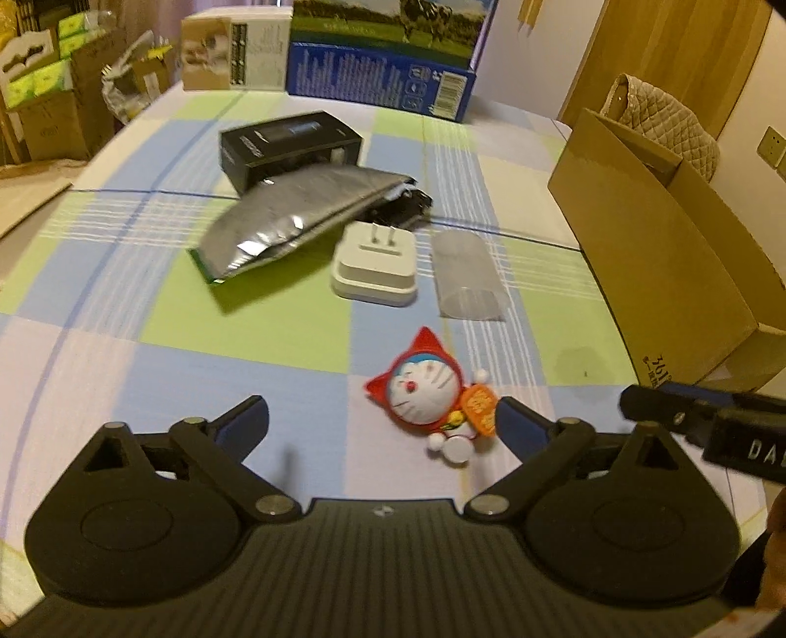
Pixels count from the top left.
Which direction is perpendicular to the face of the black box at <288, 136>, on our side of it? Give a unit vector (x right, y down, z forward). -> x=0.23, y=-0.55, z=-0.80
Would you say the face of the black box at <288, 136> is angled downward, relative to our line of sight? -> no
